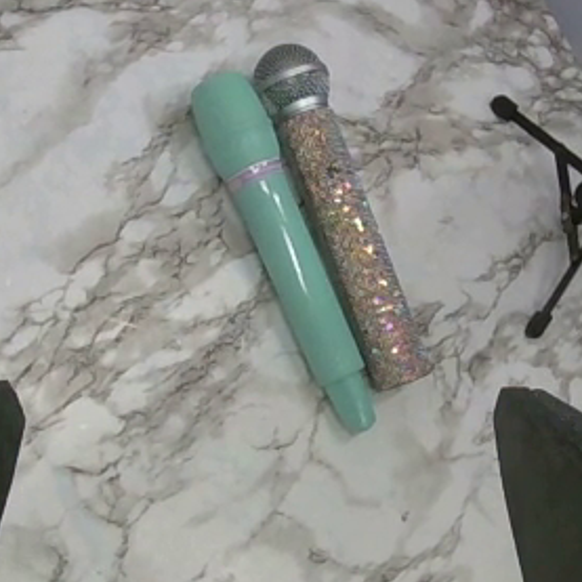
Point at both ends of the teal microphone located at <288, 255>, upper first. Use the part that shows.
<212, 75> and <363, 431>
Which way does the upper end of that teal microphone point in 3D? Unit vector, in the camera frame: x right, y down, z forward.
x=-0.39, y=-0.92, z=0.01
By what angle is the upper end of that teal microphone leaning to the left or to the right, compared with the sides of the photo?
left by 23 deg
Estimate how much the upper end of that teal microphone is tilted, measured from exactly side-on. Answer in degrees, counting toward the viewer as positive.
-3
